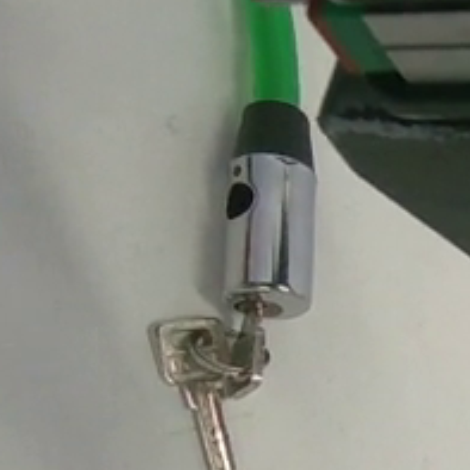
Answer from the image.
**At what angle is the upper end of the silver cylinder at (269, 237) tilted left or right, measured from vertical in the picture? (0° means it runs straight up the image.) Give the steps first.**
Ends: upper (269, 153); lower (269, 318)
Result: 0°

